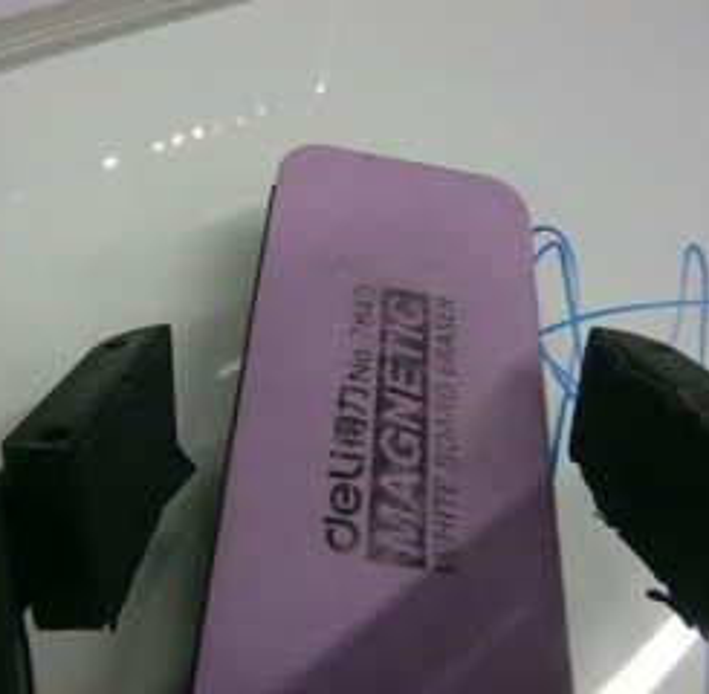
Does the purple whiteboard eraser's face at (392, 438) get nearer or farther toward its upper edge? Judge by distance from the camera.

farther

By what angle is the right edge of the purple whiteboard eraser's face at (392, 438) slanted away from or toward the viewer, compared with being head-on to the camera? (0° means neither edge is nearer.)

away from the viewer by 15 degrees

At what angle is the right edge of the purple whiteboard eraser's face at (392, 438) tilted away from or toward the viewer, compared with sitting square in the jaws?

away from the viewer by 8 degrees

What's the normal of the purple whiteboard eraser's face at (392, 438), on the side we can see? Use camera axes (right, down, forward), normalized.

(0.18, -0.43, -0.88)

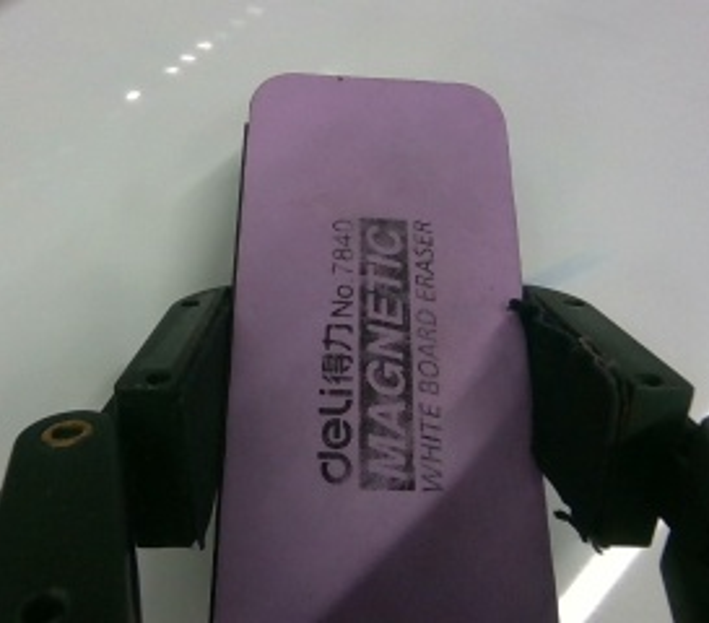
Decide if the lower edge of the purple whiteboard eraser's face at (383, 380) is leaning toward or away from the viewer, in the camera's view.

toward the viewer

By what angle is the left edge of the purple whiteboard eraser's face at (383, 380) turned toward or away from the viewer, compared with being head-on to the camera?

toward the viewer by 9 degrees

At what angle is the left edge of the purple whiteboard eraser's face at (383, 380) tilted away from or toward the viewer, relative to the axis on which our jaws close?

toward the viewer by 3 degrees

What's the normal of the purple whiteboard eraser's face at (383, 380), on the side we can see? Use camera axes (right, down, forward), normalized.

(0.11, -0.34, -0.93)

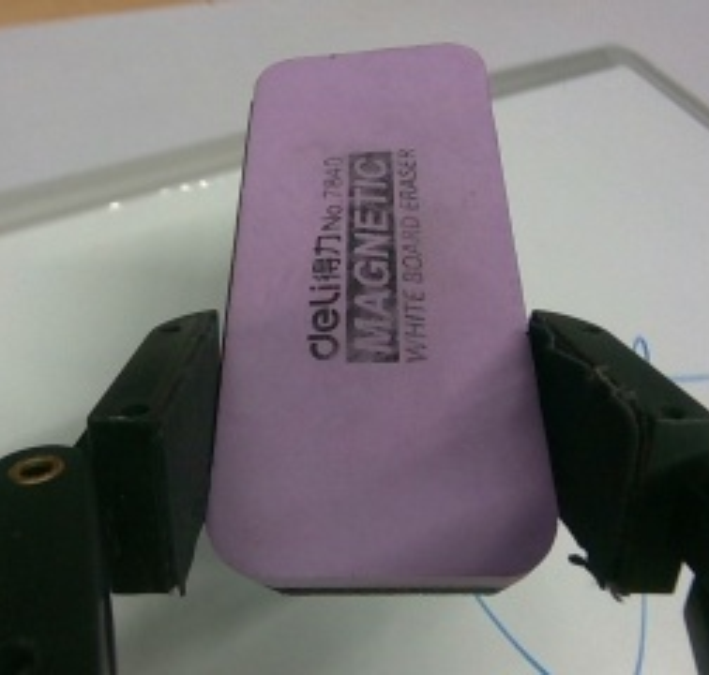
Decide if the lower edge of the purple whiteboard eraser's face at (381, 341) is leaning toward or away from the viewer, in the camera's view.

toward the viewer

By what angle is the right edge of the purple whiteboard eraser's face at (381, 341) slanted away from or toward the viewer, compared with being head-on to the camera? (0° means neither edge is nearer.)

away from the viewer by 6 degrees

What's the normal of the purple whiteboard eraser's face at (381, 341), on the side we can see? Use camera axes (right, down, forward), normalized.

(0.05, -0.43, -0.90)

